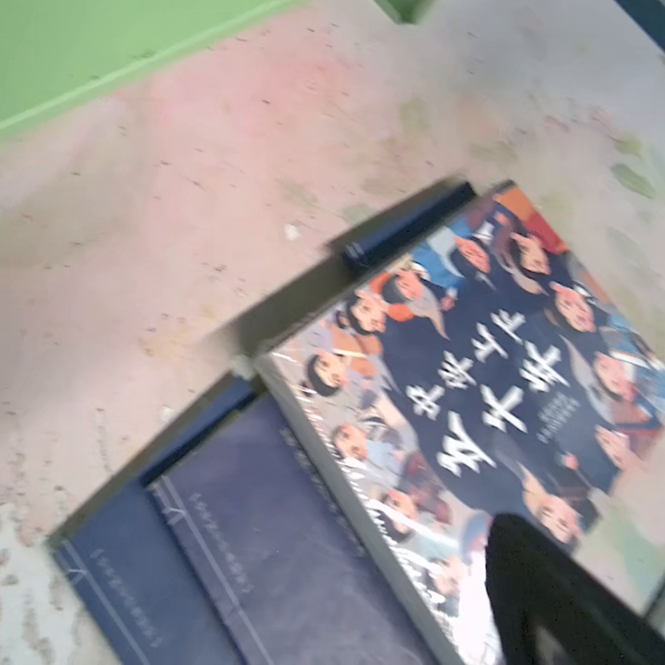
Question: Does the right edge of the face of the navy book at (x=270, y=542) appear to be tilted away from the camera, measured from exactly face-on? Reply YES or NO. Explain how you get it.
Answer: Normal (right, down, forward): (0.40, -0.30, -0.86)
Result: YES

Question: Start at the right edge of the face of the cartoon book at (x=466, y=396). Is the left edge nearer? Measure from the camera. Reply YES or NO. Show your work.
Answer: Normal (right, down, forward): (0.43, -0.27, -0.86)
Result: YES

